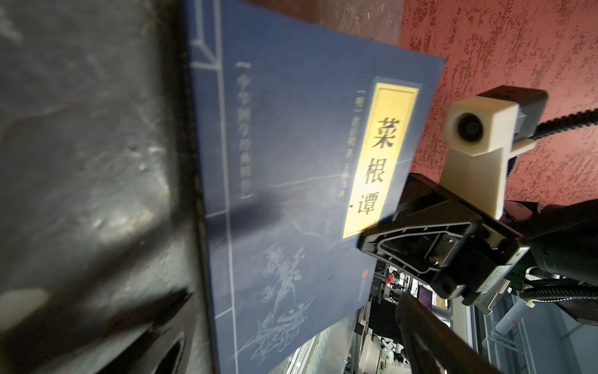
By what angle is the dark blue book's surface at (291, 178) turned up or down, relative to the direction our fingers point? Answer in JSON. {"direction": "down", "degrees": 1}
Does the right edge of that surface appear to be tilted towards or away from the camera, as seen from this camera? Away
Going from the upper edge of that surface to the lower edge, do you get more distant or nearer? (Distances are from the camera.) More distant
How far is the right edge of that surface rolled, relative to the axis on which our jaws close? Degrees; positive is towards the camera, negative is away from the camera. -30
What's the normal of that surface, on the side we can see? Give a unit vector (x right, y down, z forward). x=0.52, y=0.40, z=-0.76
